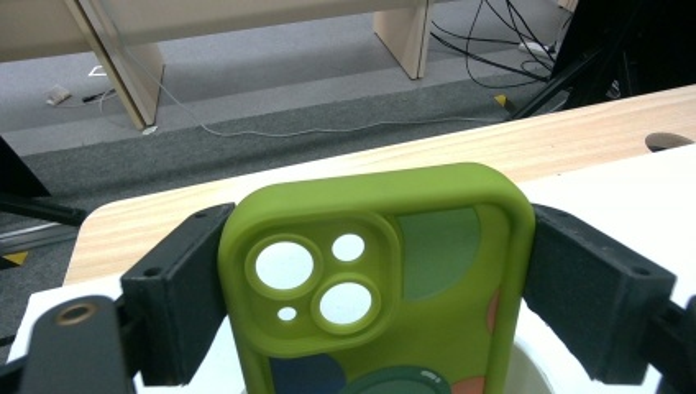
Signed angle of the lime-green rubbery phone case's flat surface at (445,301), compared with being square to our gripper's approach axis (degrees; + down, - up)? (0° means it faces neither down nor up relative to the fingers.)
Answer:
3
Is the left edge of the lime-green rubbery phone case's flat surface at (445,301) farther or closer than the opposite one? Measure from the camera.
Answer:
closer
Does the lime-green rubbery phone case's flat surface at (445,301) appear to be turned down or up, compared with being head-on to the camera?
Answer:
down
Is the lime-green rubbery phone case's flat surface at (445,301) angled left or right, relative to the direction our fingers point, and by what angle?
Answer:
right by 6°
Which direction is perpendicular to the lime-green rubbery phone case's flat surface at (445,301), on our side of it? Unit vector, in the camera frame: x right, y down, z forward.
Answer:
x=0.11, y=0.35, z=-0.93
